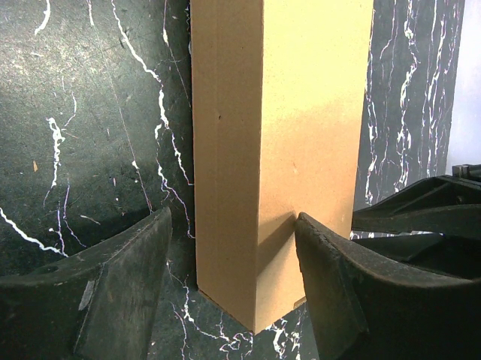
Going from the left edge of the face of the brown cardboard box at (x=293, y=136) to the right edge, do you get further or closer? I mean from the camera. Further.
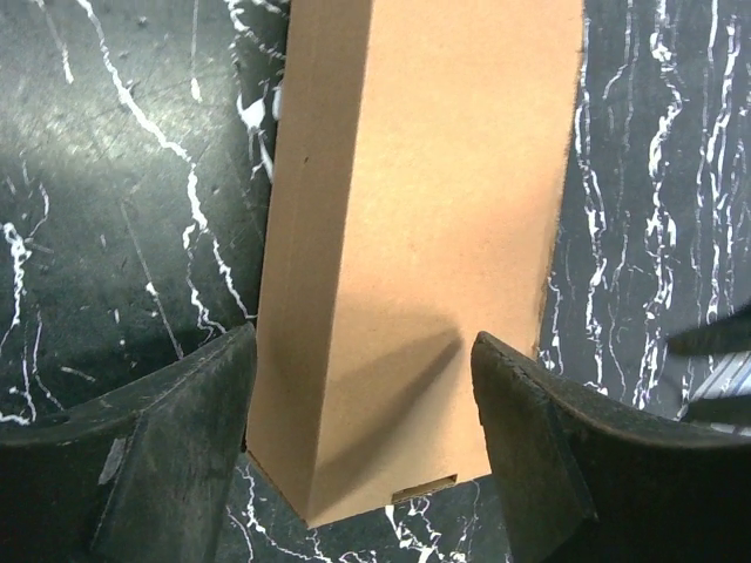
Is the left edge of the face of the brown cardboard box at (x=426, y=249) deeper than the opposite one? No.
